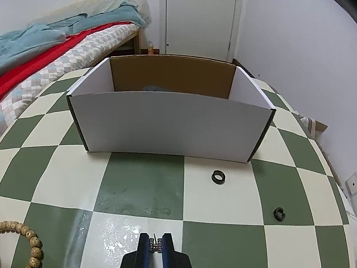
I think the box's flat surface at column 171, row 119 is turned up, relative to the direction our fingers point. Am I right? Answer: No.
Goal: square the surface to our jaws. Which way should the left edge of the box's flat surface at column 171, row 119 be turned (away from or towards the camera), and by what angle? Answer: Turn it 5 degrees towards the camera.
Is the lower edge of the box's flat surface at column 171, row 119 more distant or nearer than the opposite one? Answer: More distant.
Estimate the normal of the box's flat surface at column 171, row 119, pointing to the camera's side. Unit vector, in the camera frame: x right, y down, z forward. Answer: [0.00, 0.64, -0.77]
